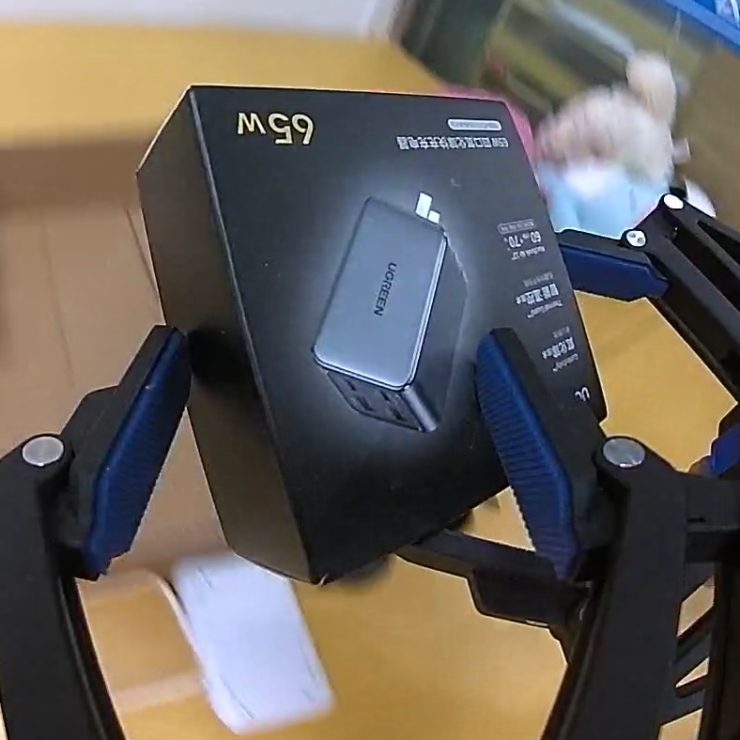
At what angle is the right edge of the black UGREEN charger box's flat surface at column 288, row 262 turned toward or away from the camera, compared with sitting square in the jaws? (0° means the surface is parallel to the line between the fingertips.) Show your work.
Normal (right, down, forward): (0.49, -0.07, -0.87)
Line between the fingertips: (1.00, -0.01, 0.08)
Result: Away from the camera by 25°.

